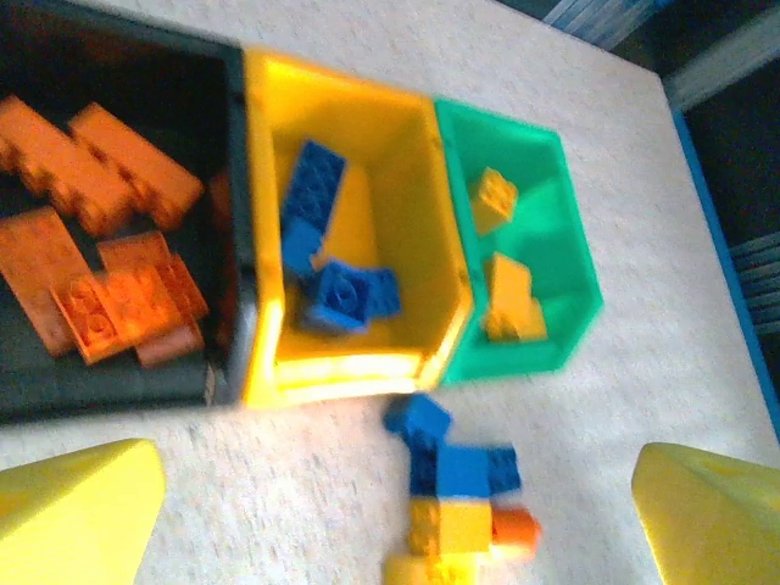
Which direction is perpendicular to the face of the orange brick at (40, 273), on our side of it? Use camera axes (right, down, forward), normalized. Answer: x=0.51, y=-0.27, z=-0.82
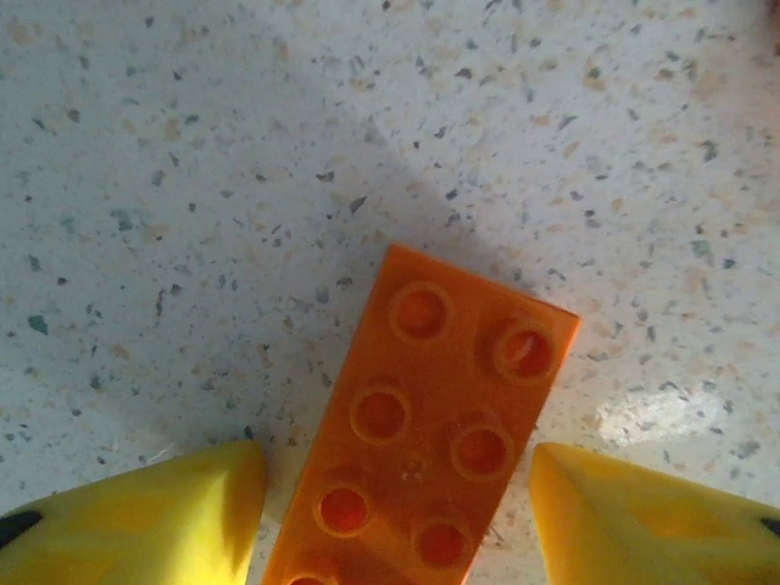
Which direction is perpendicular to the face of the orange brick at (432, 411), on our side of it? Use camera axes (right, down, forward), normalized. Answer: x=-0.07, y=0.16, z=-0.98
